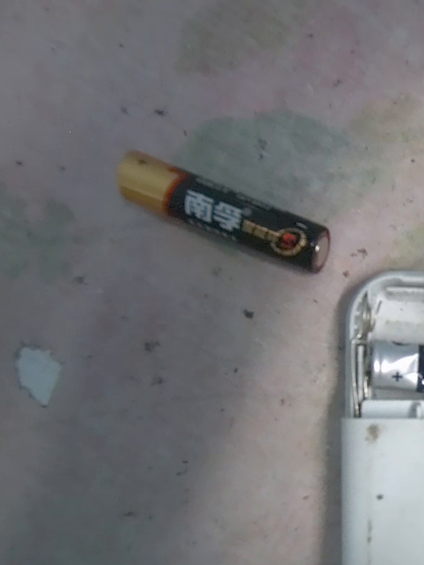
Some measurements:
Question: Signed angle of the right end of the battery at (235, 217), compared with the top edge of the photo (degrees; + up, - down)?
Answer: -22

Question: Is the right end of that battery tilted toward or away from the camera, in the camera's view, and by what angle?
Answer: Toward by 29°.

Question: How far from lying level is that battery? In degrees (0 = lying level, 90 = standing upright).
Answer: 2°.

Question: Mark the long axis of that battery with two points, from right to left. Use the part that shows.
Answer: (327, 255) and (117, 170)

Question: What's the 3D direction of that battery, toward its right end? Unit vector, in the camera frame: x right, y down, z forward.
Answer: x=0.83, y=0.30, z=-0.48

